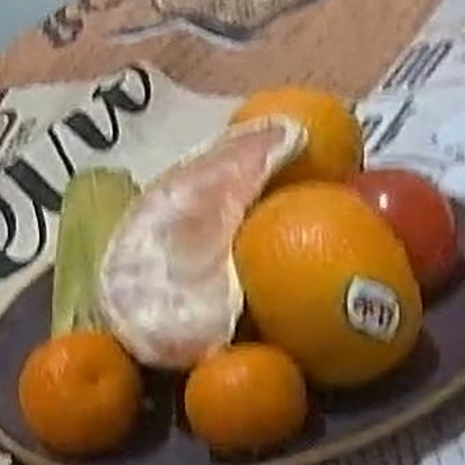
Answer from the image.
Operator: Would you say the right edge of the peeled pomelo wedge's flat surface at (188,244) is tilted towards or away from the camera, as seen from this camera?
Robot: Towards the camera.
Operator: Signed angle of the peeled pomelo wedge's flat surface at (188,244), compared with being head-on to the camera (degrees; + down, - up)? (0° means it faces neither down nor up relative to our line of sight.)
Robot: -42
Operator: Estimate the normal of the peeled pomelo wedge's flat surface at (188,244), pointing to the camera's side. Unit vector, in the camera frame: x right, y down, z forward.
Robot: x=-0.07, y=-0.68, z=-0.73
